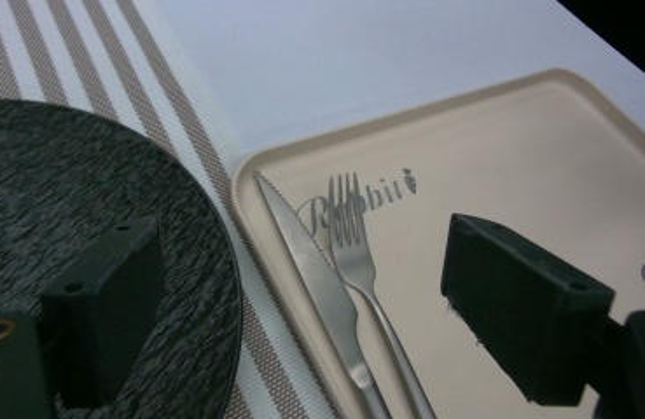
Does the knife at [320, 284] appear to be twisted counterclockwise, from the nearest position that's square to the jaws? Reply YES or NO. YES
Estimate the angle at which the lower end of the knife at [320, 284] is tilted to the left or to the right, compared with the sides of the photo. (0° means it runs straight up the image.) Right by 26 deg.
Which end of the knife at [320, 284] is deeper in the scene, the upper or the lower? Upper.
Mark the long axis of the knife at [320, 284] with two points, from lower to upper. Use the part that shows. [386, 418] and [263, 168]
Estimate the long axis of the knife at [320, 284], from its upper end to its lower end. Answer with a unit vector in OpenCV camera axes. (0.44, 0.83, -0.33)
